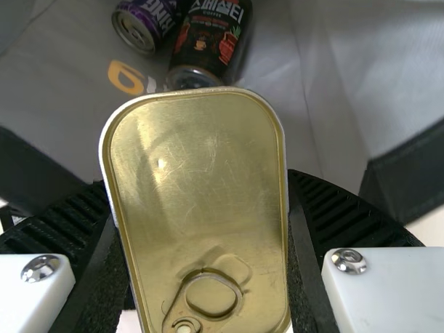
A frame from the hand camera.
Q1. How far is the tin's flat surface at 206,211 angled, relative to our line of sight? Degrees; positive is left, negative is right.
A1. -2

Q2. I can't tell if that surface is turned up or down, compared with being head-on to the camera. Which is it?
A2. Down

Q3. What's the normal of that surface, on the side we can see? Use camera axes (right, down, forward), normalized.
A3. (0.08, 0.16, -0.98)

